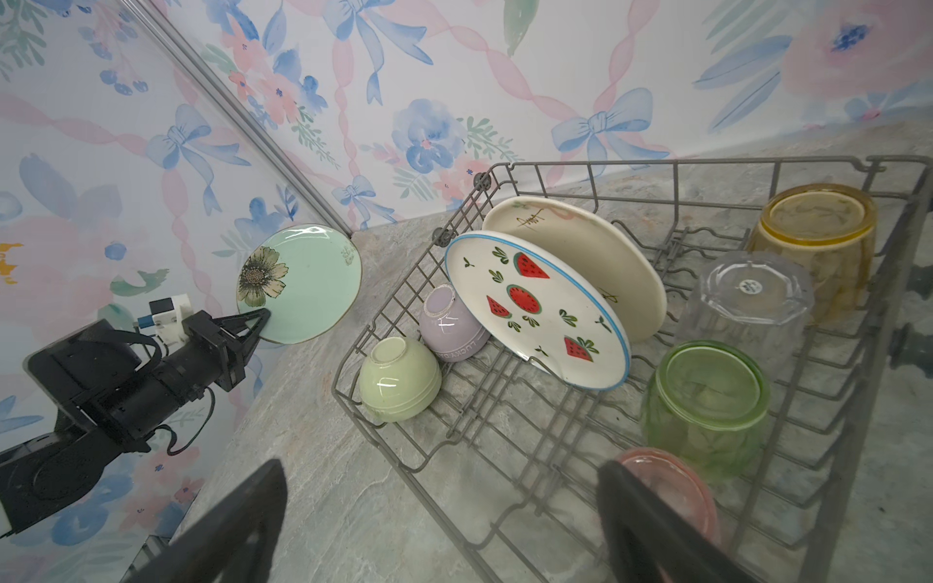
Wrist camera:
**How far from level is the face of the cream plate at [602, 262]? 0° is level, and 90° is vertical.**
82 deg

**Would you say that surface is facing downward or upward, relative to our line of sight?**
down

